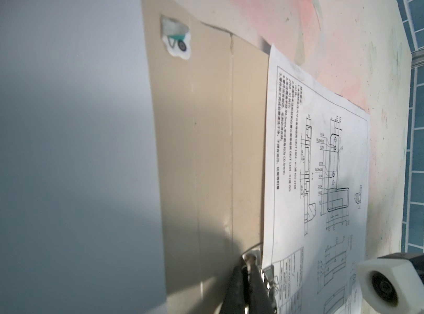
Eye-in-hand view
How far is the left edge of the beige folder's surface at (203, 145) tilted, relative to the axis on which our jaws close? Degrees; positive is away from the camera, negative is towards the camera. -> -41
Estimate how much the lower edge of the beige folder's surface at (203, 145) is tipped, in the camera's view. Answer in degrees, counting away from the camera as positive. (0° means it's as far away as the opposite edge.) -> -5
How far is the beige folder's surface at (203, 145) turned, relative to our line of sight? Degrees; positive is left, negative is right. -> -28
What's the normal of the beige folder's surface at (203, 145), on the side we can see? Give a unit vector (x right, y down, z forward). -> x=0.51, y=-0.02, z=-0.86
